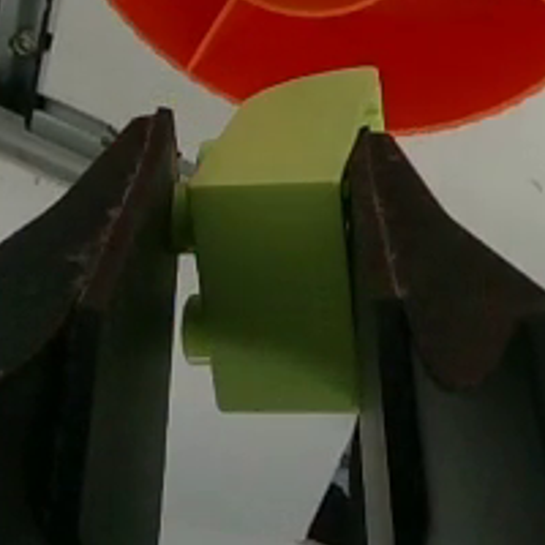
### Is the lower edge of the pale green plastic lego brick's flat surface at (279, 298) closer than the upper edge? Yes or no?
No.

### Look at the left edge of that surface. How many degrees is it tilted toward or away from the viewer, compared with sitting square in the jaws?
13 degrees away from the viewer.

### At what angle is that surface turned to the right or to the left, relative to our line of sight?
16 degrees to the left.

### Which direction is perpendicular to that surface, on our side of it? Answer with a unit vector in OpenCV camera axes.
[-0.25, 0.46, -0.85]

